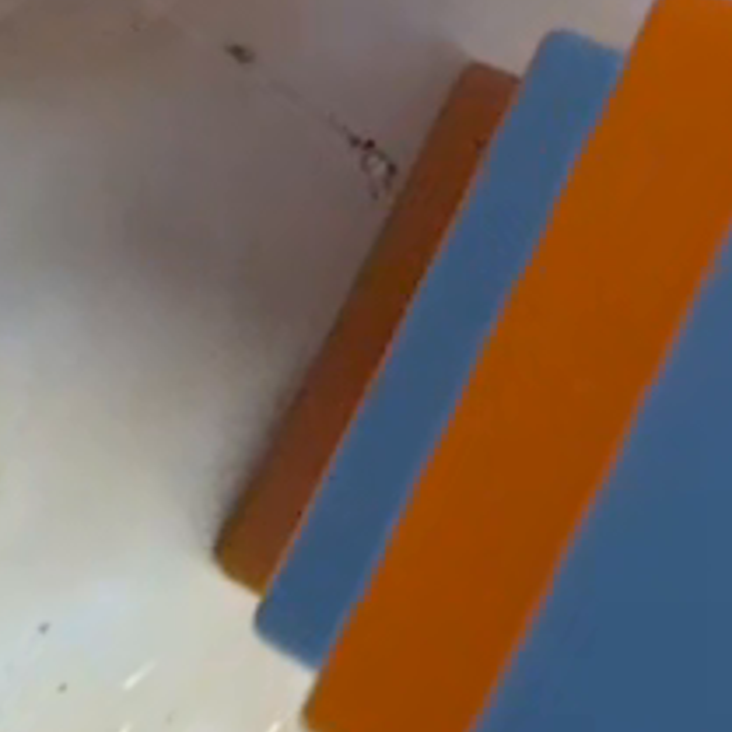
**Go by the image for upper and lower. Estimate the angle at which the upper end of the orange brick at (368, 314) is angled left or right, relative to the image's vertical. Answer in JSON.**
{"direction": "right", "degrees": 27}

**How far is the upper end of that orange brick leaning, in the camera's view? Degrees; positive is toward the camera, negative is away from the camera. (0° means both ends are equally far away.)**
-5

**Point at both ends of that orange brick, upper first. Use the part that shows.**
(495, 62) and (231, 584)

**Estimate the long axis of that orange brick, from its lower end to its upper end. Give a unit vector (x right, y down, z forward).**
x=0.46, y=-0.89, z=0.07

